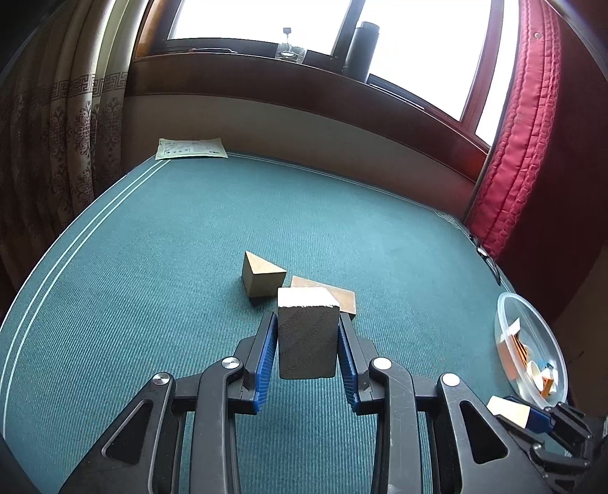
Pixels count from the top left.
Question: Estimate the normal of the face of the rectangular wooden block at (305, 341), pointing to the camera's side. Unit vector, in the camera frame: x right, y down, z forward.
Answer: x=0.06, y=0.05, z=-1.00

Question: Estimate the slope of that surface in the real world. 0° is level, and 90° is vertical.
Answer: 56 degrees.

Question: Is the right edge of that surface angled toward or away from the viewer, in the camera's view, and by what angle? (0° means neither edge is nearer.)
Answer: Away from the viewer by 4 degrees.

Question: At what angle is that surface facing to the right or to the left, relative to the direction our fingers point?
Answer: To the right by 3 degrees.

